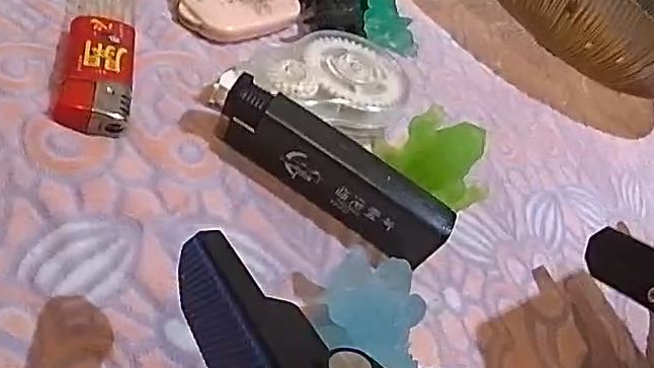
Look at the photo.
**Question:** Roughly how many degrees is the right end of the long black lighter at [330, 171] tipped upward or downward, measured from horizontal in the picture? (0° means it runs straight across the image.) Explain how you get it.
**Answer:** Ends: right [439, 253]; left [218, 91]
Result: 36° down.

